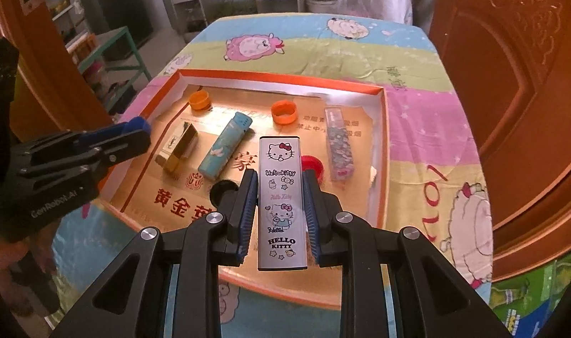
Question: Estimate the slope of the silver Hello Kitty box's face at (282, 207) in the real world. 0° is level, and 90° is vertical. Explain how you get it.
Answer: Normal (right, down, forward): [-0.04, -0.35, -0.94]
Up: [-0.08, -0.49, -0.87]
Result: 10 degrees

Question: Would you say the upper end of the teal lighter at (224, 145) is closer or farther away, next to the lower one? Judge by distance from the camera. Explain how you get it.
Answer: Ends: upper (245, 114); lower (205, 177)
Axis, lower to upper (right, down, forward): [0.39, -0.84, 0.37]
Result: Farther away

